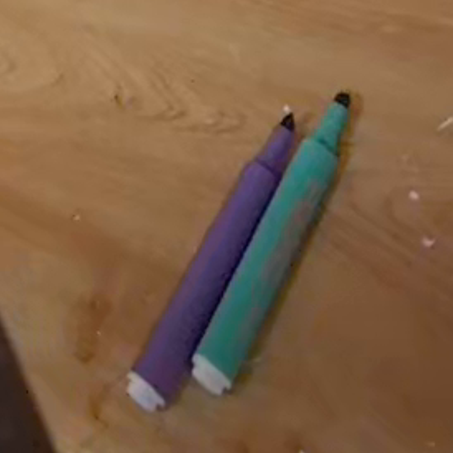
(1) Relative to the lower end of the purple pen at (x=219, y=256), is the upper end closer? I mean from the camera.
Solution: no
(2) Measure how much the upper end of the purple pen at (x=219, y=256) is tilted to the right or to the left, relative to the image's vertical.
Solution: 28° right
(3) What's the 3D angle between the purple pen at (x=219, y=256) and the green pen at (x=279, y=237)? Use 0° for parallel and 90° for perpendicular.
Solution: 2°
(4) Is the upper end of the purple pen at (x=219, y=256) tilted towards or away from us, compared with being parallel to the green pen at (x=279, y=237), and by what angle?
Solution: 2° towards
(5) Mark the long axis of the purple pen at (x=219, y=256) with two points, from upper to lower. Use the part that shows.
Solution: (x=293, y=114) and (x=140, y=406)
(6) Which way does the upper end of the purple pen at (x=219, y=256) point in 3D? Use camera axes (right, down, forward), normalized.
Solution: (0.51, -0.82, 0.27)
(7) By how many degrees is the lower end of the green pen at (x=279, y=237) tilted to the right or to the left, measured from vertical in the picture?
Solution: 26° left
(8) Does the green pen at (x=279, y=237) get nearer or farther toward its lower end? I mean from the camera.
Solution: nearer
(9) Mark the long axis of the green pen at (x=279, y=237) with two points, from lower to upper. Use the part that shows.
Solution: (x=205, y=388) and (x=349, y=94)
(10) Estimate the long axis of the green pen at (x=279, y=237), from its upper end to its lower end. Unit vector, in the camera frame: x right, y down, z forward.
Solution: (-0.50, 0.81, -0.30)
